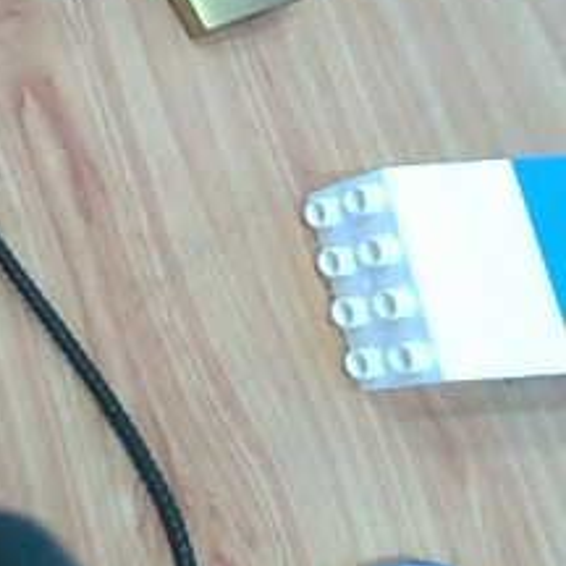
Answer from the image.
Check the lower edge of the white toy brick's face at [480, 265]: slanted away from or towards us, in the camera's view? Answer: towards
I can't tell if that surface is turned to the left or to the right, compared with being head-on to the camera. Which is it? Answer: right
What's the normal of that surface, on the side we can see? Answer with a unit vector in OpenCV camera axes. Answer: [0.58, -0.20, -0.79]
